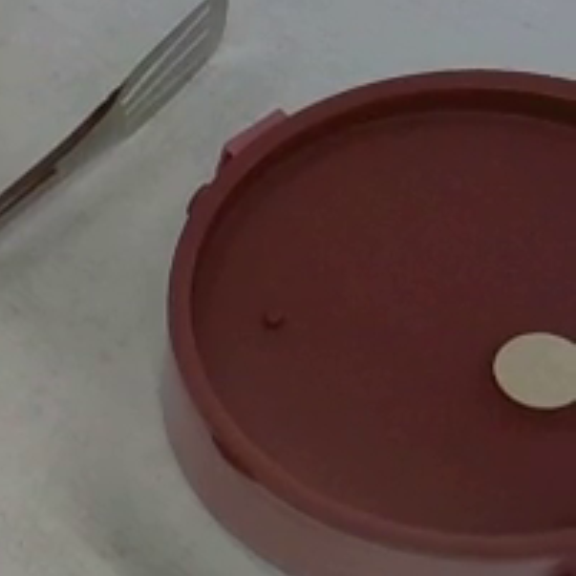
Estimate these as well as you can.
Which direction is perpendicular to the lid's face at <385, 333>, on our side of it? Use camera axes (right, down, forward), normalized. [0.07, -0.44, -0.89]
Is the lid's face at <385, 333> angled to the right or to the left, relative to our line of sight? Right.
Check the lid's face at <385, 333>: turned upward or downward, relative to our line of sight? Up.
